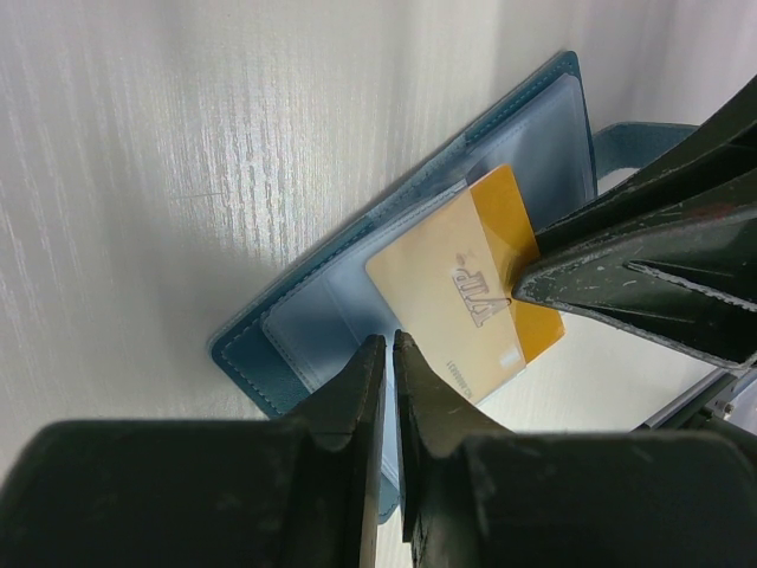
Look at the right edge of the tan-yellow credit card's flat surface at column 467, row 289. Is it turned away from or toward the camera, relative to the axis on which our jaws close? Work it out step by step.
Normal (right, down, forward): (0.40, 0.38, -0.83)
Line between the fingertips: (1.00, 0.00, -0.03)
Result: away
